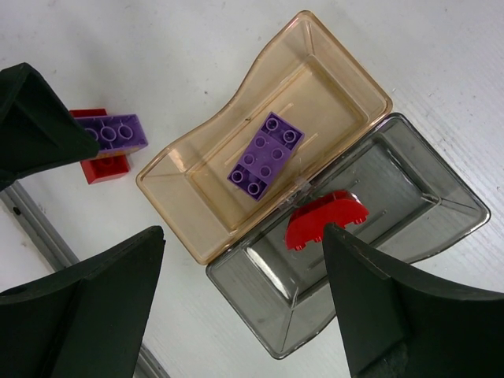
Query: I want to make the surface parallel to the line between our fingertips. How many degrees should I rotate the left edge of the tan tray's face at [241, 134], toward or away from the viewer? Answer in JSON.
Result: {"turn": "toward", "degrees": 14}
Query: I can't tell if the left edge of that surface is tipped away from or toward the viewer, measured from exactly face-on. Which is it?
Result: away
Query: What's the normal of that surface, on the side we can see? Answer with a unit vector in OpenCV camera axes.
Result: [-0.26, 0.09, -0.96]
